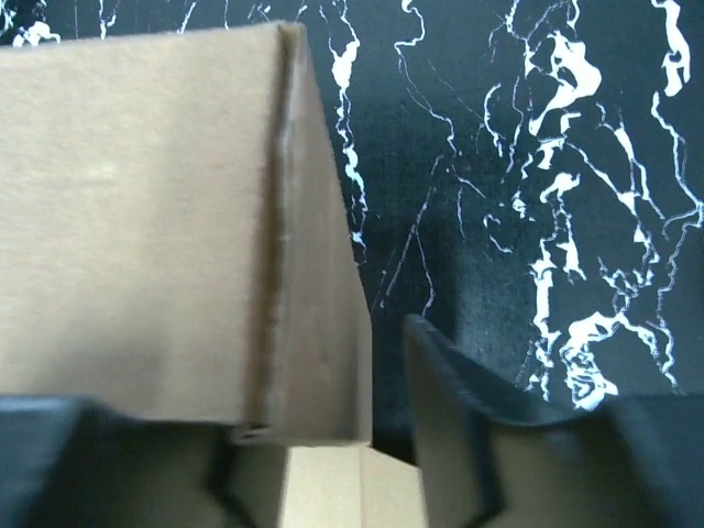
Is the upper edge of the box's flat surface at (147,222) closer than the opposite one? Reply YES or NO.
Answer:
NO
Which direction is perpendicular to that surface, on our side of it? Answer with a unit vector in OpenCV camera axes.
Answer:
[-0.05, -0.20, -0.98]
